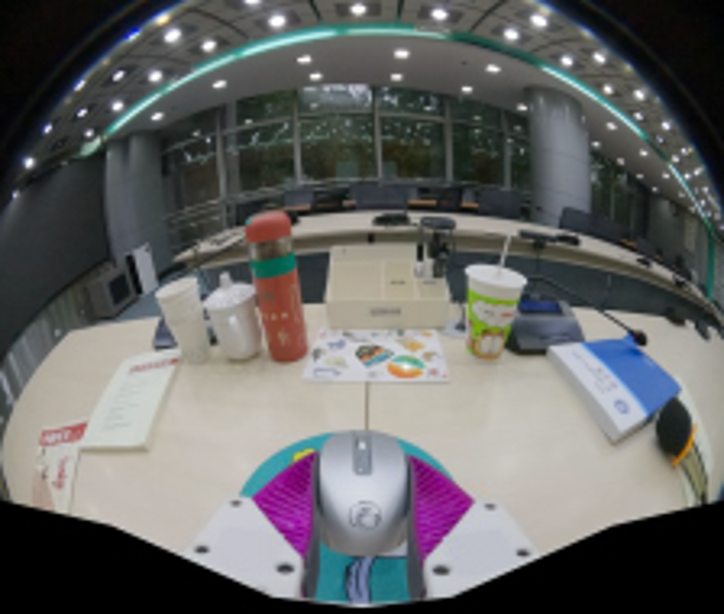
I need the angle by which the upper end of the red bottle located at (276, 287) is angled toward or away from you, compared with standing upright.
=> 3 deg away
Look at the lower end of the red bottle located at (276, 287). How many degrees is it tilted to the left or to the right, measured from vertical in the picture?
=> 10 deg right
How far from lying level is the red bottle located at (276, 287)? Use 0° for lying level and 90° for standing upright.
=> 87 deg
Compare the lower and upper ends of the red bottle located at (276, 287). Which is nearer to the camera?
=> upper
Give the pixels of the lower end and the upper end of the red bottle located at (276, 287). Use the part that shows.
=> (292, 361) and (265, 213)
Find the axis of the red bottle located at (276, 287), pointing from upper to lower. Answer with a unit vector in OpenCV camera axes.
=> x=0.07, y=0.92, z=0.38
